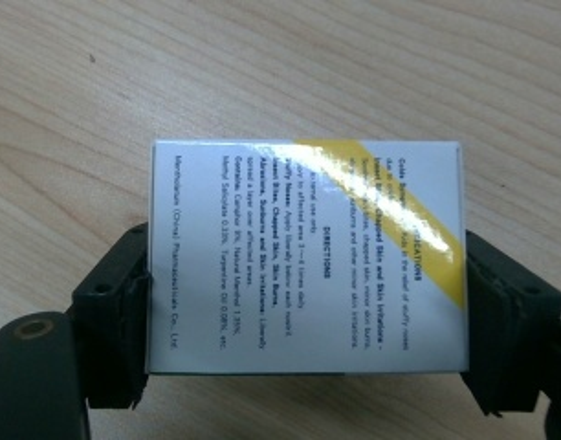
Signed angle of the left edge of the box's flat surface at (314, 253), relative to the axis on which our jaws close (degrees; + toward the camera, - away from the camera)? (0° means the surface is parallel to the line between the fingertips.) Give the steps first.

Normal (right, down, forward): [0.04, -0.04, -1.00]
Line between the fingertips: [1.00, 0.01, 0.06]
Result: -1

